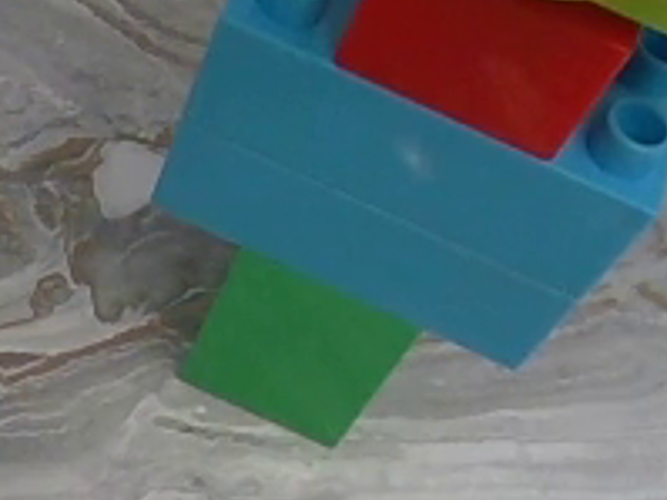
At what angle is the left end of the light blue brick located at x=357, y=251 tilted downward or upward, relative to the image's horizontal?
Up by 24°.
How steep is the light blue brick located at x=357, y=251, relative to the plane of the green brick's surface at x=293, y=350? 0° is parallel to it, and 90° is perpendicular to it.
2°.
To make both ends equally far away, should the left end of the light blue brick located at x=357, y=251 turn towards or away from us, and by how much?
Turn it away from us by 3°.
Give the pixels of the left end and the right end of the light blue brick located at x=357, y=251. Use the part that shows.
x=165, y=165 and x=554, y=340
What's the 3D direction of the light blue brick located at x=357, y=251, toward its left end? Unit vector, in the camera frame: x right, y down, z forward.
[-0.91, -0.42, -0.04]
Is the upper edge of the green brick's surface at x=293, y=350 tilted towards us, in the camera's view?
Yes.
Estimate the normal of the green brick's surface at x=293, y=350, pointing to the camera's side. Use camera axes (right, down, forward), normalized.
[-0.24, 0.67, -0.70]
